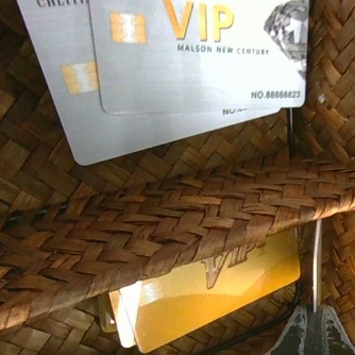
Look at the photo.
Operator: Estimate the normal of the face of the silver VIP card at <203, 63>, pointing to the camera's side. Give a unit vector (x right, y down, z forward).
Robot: (0.40, 0.20, -0.89)
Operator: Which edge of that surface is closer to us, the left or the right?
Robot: Left.
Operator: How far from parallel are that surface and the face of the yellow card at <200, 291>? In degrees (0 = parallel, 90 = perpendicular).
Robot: 2°.
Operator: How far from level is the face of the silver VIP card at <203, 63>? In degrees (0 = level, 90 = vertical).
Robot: 1°.
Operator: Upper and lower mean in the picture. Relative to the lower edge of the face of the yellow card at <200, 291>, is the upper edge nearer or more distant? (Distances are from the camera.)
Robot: Nearer.
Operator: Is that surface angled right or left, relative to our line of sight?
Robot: Right.
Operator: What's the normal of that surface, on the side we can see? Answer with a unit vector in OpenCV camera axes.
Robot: (0.42, 0.19, -0.89)
